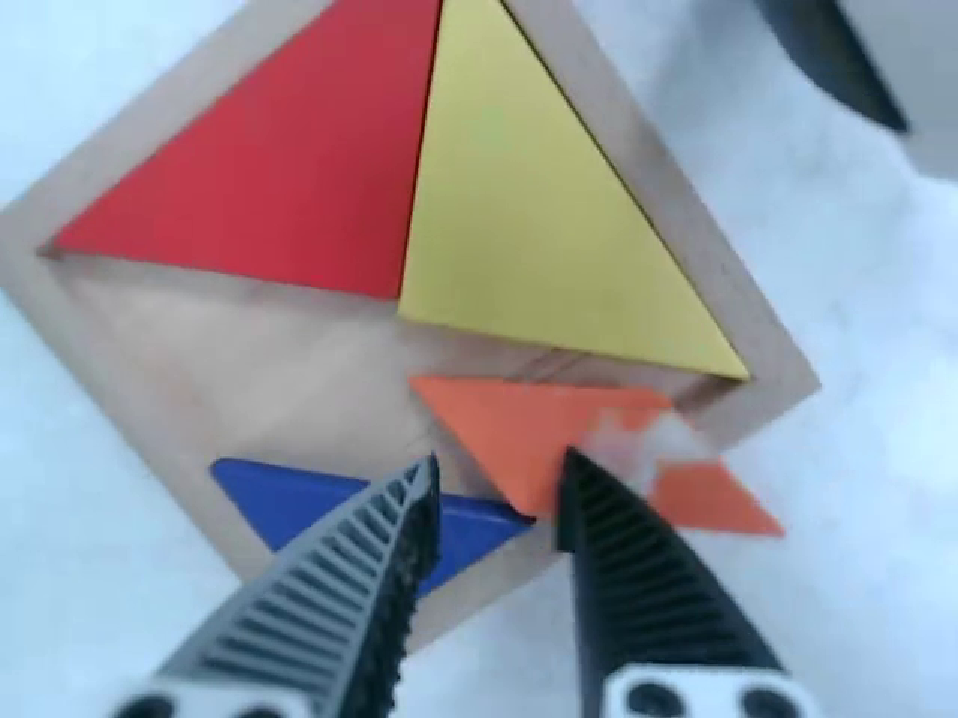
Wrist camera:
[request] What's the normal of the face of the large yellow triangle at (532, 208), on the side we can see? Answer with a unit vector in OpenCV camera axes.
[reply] x=-0.04, y=0.15, z=-0.99
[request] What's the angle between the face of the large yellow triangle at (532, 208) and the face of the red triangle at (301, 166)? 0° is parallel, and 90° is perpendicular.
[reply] 0 degrees.
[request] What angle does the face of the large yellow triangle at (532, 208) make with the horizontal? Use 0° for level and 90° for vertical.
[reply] 1 degree.
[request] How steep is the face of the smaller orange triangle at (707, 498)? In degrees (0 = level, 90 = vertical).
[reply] 4 degrees.
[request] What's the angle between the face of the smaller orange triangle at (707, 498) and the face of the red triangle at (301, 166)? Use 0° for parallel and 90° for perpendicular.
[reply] 4 degrees.
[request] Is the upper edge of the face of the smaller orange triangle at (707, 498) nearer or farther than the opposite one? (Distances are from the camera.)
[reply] Nearer.
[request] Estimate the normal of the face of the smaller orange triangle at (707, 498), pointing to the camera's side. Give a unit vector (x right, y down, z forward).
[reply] x=0.03, y=0.12, z=-0.99
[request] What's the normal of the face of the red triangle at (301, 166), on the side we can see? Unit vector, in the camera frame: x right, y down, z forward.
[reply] x=-0.03, y=0.16, z=-0.99
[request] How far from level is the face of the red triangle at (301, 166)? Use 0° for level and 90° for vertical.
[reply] 1 degree.
